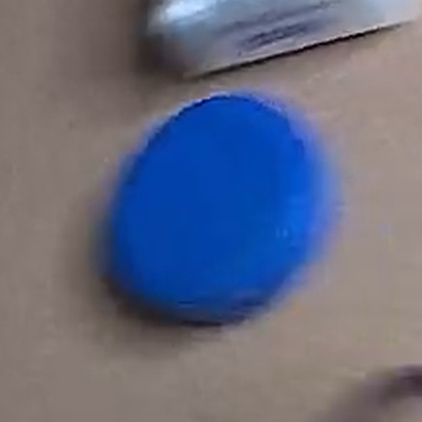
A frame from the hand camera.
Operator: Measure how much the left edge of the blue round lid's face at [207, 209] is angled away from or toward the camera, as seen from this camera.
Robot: 31° away
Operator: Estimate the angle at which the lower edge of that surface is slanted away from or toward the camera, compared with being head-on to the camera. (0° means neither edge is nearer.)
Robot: 28° toward
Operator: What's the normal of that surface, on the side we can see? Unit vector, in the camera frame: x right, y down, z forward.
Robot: (-0.47, -0.41, -0.78)
